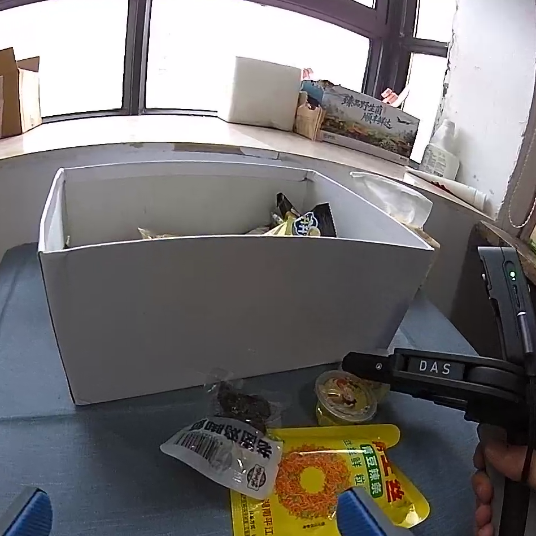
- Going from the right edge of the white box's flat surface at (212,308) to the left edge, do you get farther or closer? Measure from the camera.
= closer
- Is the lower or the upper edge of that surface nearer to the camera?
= upper
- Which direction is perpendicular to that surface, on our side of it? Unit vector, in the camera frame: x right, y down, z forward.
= [0.42, 0.50, -0.76]
